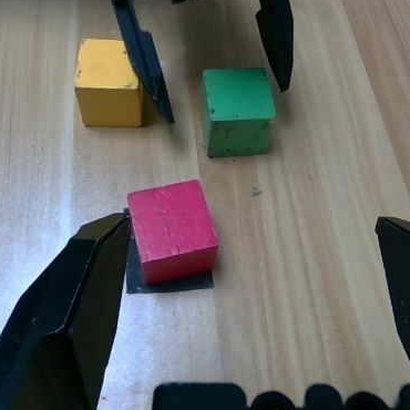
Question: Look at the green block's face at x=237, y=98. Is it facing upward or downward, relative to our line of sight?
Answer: Upward

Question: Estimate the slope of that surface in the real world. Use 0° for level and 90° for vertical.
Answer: 1 degree

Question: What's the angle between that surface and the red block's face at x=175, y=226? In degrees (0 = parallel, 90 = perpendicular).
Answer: 2 degrees

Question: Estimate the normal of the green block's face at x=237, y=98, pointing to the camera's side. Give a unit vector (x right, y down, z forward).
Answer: (0.05, -0.46, -0.89)

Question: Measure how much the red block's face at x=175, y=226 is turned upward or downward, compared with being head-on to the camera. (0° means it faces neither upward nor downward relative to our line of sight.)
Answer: 22 degrees upward

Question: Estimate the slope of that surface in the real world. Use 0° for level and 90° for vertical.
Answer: 3 degrees

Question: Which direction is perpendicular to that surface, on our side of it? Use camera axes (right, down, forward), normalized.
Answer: (0.08, -0.42, -0.90)

